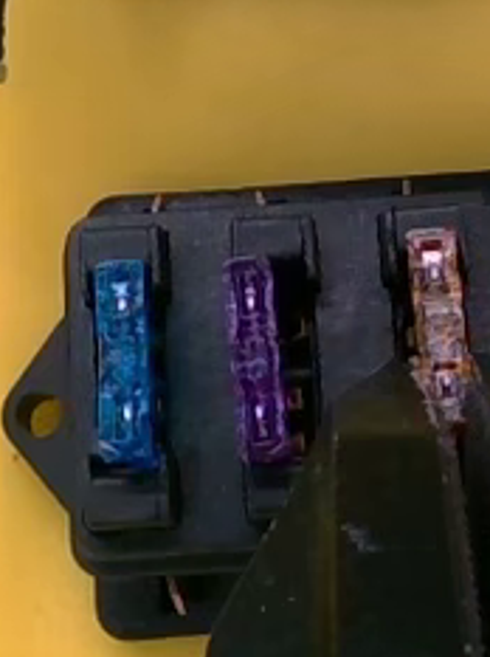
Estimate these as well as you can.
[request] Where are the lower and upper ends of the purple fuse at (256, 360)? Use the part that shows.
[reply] (266, 465) and (246, 257)
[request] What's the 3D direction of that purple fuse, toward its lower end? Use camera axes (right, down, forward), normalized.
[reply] x=0.09, y=0.96, z=-0.26
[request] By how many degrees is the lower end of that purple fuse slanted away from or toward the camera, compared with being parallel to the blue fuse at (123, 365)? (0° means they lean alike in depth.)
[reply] away by 3°
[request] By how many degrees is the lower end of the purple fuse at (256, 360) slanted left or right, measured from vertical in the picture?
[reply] right by 6°
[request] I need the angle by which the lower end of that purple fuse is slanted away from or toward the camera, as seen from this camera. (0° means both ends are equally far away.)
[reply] toward by 14°
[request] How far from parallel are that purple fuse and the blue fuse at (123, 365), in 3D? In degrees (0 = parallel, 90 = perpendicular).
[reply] 3°
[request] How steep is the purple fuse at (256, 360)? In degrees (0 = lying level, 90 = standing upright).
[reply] 2°
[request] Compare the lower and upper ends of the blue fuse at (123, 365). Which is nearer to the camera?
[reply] lower
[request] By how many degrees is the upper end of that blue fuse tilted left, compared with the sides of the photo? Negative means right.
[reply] 2
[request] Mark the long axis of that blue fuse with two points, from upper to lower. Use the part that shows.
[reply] (120, 260) and (126, 471)
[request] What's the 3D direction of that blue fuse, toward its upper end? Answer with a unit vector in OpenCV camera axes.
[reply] x=-0.06, y=-0.95, z=0.31
